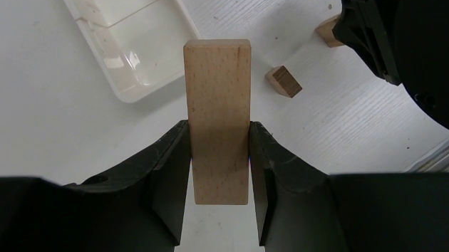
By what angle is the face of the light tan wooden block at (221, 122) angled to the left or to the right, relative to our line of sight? Left by 3 deg
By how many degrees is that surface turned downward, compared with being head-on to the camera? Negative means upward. 27
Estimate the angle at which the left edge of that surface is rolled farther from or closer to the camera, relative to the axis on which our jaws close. Farther by 1 deg
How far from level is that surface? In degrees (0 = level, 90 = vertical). 18 deg
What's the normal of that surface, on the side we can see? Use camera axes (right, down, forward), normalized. x=-0.04, y=0.46, z=-0.89
